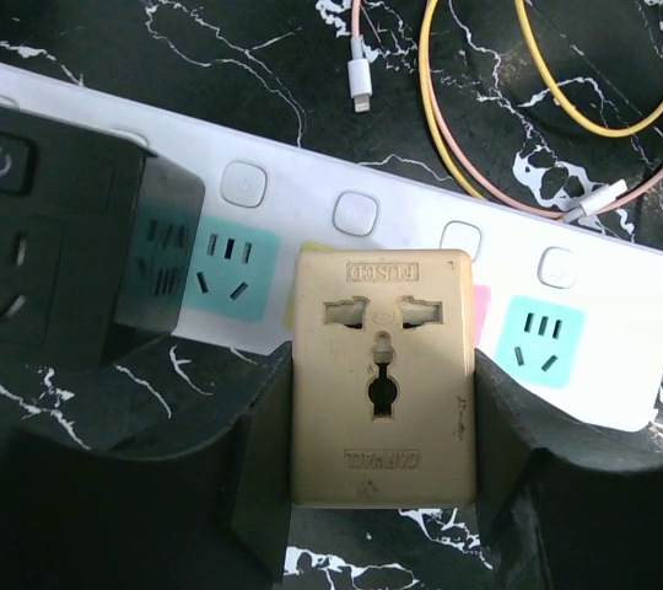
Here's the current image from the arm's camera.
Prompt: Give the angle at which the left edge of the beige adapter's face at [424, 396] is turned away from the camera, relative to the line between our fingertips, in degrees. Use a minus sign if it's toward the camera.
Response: 1

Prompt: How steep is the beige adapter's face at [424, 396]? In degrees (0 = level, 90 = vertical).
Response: 16°

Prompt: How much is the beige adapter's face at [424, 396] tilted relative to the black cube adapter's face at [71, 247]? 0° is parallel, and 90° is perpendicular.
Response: 17°

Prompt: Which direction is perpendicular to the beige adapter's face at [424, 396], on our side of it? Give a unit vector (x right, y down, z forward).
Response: [-0.14, -0.15, -0.98]

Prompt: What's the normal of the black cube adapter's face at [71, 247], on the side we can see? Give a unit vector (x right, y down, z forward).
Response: [0.03, 0.09, -1.00]

